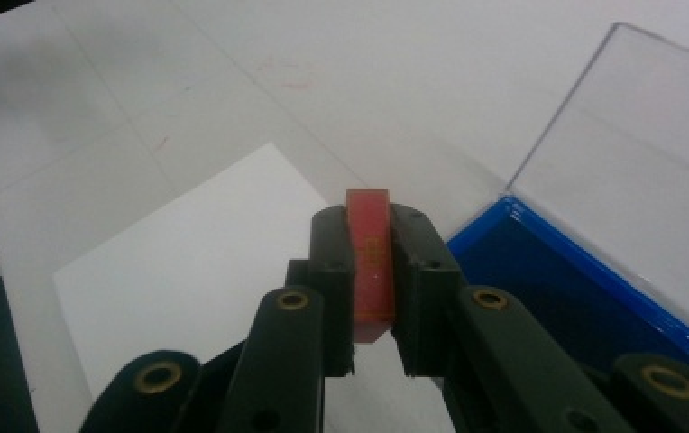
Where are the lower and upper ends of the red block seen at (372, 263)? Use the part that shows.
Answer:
(377, 341) and (366, 189)
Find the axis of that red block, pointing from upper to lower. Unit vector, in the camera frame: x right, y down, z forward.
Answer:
x=0.04, y=0.88, z=-0.48
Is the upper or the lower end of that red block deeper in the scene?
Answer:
the upper end
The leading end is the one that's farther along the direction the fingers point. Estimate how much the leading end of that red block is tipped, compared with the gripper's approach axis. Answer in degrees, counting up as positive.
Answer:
43
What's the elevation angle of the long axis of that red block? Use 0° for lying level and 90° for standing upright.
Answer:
4°
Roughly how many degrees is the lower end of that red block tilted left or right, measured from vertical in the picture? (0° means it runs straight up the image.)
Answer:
4° right
